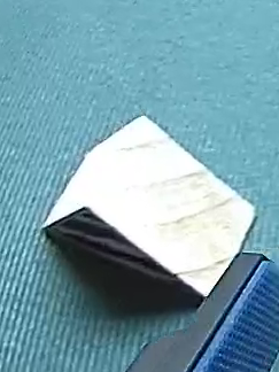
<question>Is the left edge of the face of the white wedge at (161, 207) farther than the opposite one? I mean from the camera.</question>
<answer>No</answer>
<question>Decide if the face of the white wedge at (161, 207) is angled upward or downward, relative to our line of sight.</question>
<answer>Up</answer>
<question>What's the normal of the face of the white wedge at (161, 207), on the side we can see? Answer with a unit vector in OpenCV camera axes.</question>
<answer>x=0.39, y=-0.20, z=-0.90</answer>
